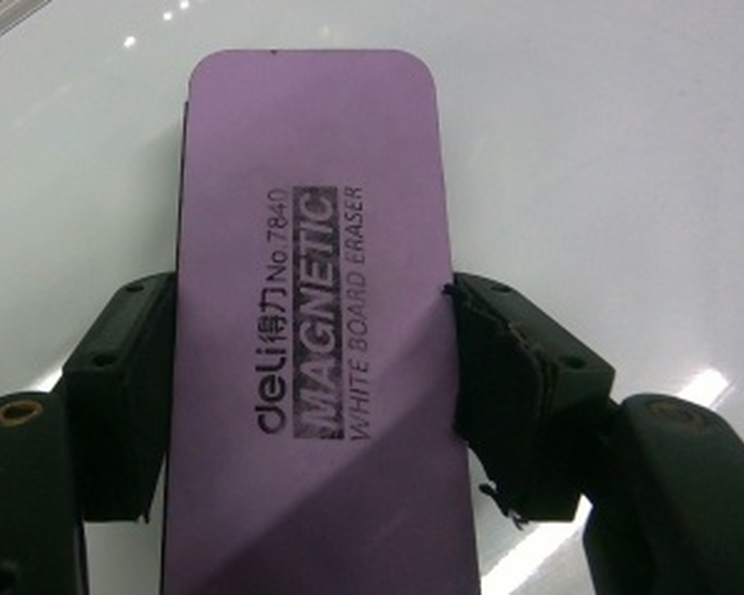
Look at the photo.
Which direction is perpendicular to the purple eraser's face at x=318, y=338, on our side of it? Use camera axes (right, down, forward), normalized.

(0.17, -0.28, -0.94)

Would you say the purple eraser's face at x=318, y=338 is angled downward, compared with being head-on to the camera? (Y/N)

N

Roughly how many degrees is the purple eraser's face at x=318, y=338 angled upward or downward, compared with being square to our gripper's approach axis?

34 deg up

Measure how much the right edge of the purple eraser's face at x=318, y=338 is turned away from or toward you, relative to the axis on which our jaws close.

1 deg toward

